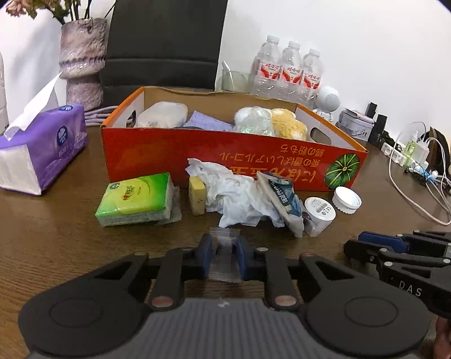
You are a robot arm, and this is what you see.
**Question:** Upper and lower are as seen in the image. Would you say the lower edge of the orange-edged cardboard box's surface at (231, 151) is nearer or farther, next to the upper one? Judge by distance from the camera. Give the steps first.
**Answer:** Normal (right, down, forward): (0.18, 0.60, -0.78)
Result: farther

